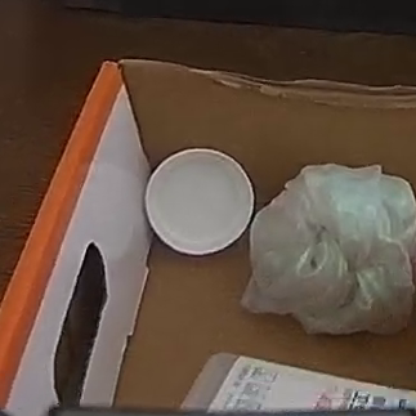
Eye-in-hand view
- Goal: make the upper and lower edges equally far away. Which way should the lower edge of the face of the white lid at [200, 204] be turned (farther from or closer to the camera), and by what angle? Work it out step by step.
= Normal (right, down, forward): (0.04, 0.05, -1.00)
Result: turn it 2° closer to the camera
